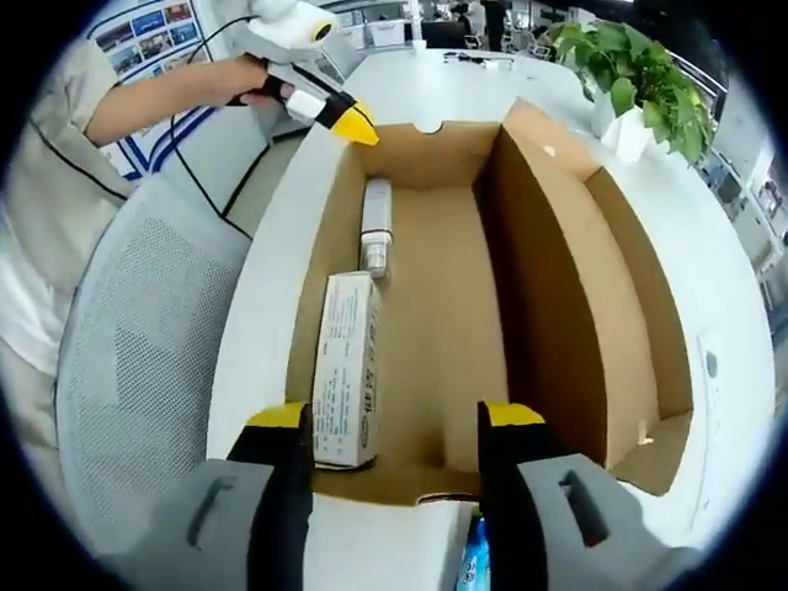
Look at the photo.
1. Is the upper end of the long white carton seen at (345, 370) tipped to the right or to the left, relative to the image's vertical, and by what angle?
1° right.
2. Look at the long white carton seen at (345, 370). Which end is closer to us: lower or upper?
Lower.
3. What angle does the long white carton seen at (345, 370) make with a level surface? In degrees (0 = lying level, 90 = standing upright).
3°.
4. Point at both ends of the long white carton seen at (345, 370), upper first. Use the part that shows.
(350, 271) and (346, 468)
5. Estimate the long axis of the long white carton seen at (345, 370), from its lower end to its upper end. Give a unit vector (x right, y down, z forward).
[-0.02, -0.90, 0.44]
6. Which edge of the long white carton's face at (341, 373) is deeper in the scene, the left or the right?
Left.
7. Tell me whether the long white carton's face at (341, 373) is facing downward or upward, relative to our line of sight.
Up.
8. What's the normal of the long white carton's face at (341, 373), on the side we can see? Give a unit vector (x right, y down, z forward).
[-0.09, -0.47, -0.88]
